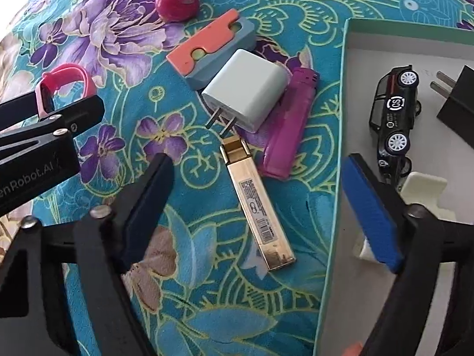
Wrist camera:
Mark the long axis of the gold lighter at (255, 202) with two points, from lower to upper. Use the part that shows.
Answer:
(281, 267) and (231, 136)
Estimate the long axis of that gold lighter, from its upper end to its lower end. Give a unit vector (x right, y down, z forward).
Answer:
x=0.30, y=0.88, z=-0.37
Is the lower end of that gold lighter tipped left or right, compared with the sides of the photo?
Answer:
right
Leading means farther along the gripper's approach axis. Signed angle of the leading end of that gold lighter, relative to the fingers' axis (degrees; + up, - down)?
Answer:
34
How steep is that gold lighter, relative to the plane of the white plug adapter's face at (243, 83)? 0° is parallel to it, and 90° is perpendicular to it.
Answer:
7°
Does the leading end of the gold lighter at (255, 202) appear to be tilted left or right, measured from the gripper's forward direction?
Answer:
left
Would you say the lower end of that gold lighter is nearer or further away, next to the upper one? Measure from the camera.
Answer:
nearer
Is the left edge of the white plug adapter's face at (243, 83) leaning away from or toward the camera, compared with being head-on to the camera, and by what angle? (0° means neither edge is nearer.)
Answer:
8° away
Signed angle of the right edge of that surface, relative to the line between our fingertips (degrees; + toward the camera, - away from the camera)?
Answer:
5
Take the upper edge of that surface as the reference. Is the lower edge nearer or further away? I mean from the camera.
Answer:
nearer
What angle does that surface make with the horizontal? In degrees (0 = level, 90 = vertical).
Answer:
4°
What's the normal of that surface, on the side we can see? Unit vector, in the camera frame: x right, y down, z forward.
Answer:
x=-0.15, y=-0.21, z=-0.97
